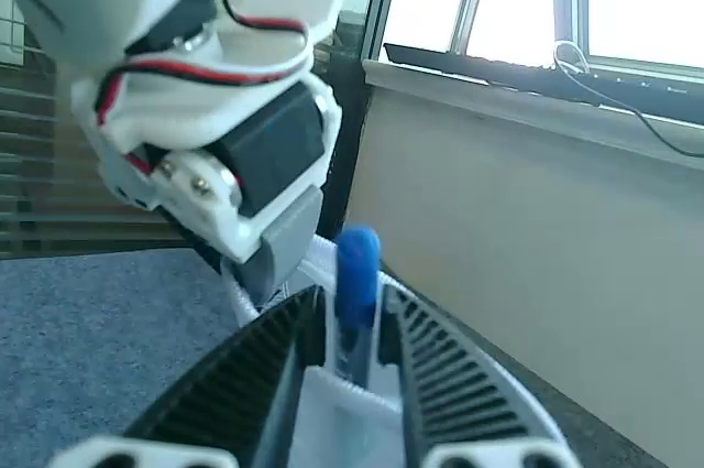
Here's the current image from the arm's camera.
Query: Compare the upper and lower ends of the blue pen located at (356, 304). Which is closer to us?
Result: upper
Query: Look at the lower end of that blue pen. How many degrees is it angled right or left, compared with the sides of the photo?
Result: 4° left
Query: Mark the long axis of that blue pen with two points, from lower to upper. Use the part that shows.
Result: (351, 386) and (361, 227)
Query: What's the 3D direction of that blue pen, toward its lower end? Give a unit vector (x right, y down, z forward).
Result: x=-0.06, y=0.96, z=0.27
